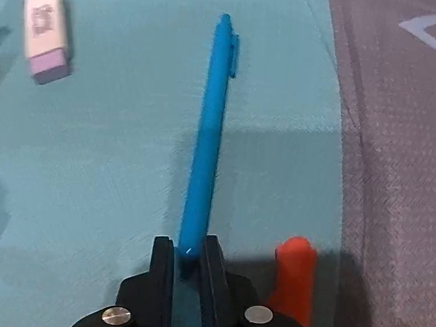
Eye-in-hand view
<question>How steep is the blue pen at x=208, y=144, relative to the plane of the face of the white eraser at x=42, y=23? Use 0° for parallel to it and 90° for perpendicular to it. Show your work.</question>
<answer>Ends: upper x=229, y=15; lower x=184, y=273
Axis, lower to upper (right, down, forward): [0.14, -0.88, 0.45]
Other normal: [0.01, -0.37, -0.93]
Result: 6 deg</answer>
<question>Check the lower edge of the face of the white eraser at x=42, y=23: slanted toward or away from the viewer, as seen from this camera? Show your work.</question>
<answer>Normal (right, down, forward): [0.01, -0.37, -0.93]
Result: Toward</answer>
